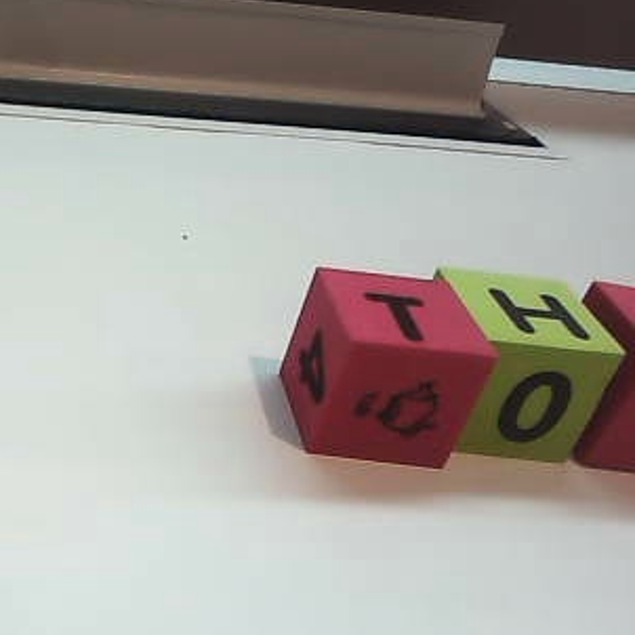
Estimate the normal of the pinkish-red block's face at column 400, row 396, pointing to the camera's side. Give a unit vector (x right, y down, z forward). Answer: x=0.21, y=0.52, z=-0.83
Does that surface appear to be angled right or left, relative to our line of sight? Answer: right
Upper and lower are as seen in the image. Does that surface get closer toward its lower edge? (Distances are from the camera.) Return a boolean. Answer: false
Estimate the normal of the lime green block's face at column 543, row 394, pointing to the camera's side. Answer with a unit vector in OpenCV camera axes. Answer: x=0.24, y=0.53, z=-0.82
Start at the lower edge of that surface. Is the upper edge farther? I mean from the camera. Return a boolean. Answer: false
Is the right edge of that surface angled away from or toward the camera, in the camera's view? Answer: away
